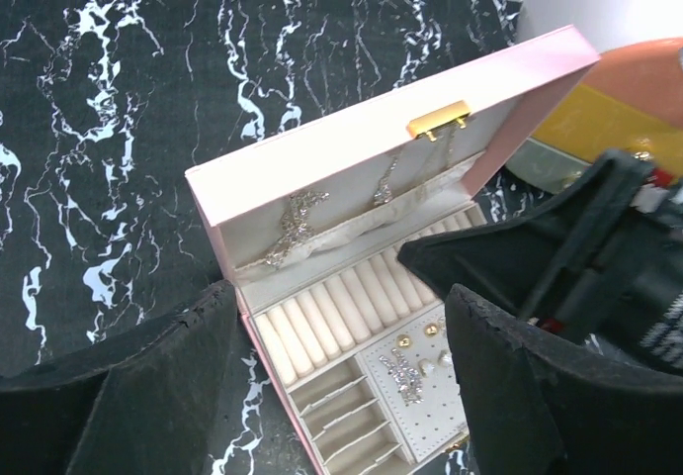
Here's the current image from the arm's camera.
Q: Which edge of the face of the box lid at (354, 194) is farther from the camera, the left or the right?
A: right
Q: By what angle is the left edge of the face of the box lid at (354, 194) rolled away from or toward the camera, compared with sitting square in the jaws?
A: toward by 29 degrees
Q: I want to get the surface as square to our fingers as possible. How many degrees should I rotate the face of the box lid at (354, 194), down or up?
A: turn it up by 22 degrees
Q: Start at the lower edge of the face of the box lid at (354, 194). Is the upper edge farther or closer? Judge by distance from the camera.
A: closer
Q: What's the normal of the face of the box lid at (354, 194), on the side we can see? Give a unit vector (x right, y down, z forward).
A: x=0.49, y=0.83, z=-0.27
